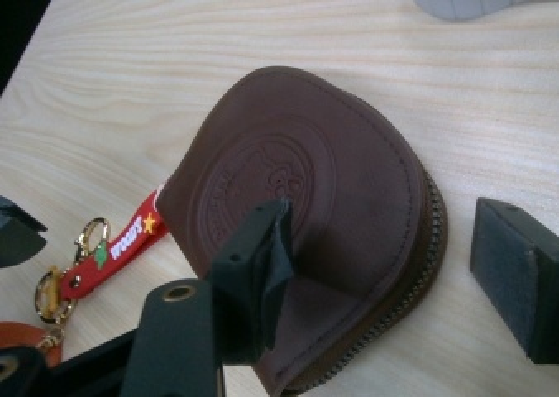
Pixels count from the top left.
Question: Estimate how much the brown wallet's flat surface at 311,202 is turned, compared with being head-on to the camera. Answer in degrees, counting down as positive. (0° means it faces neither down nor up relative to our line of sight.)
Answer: -17

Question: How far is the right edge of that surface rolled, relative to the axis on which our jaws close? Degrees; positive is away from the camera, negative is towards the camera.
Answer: -28

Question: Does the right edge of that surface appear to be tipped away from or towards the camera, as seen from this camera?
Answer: Towards the camera

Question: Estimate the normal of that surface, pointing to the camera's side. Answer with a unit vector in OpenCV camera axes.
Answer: x=-0.62, y=-0.25, z=-0.74

